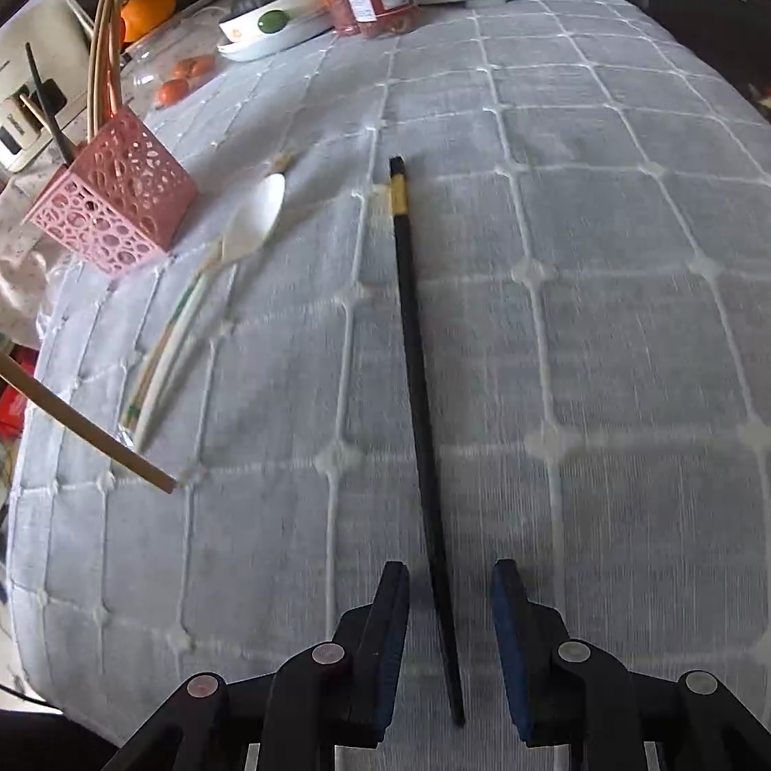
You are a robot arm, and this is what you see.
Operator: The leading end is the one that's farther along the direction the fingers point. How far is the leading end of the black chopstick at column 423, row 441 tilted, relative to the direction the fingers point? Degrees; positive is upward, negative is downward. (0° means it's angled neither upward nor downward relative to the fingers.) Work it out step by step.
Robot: Ends: upper column 396, row 156; lower column 460, row 727
Axis, lower to upper (right, down, forward): x=-0.07, y=-0.90, z=0.43
Fingers: x=0.15, y=-0.07, z=0.99
Result: 61
